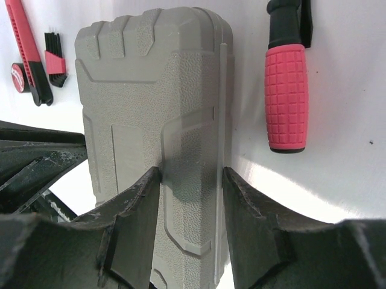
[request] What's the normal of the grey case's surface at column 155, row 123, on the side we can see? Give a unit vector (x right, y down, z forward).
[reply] x=-0.58, y=0.25, z=-0.78
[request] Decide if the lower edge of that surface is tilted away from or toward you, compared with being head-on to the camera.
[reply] away
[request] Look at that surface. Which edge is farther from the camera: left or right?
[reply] left
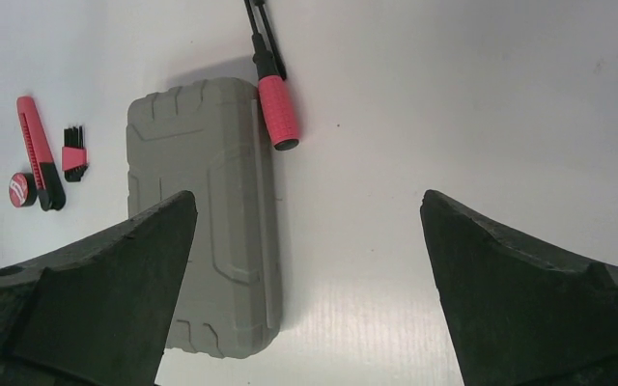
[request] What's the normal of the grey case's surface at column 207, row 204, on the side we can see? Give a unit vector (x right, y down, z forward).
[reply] x=-0.44, y=0.04, z=-0.90
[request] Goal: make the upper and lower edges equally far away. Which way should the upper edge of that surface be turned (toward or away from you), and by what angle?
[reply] turn it away from me by 4 degrees
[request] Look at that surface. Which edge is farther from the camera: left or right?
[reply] left
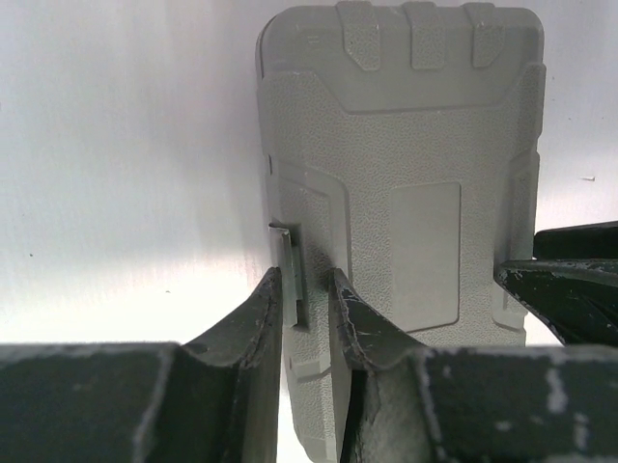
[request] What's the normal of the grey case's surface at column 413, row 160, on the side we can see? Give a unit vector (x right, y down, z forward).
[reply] x=0.21, y=0.21, z=-0.95
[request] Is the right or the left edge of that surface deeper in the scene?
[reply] right
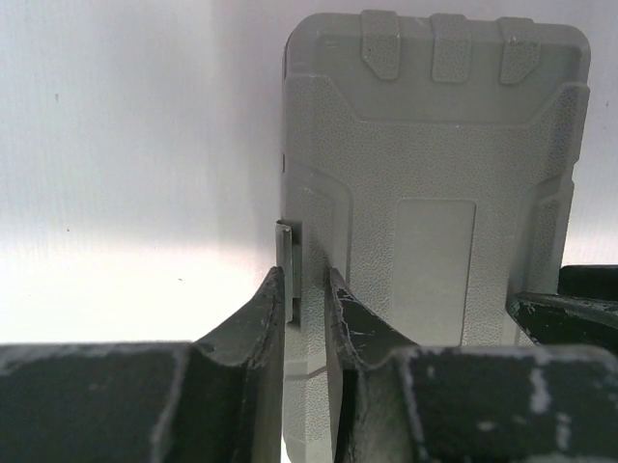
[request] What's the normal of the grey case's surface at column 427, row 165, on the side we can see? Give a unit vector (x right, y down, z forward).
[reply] x=0.03, y=0.22, z=-0.98
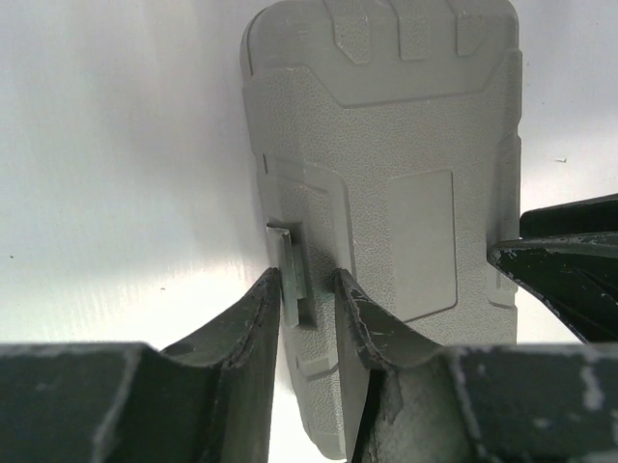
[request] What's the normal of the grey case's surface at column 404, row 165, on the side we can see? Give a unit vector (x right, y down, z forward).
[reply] x=0.32, y=0.20, z=-0.93
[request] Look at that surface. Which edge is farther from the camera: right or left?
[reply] right
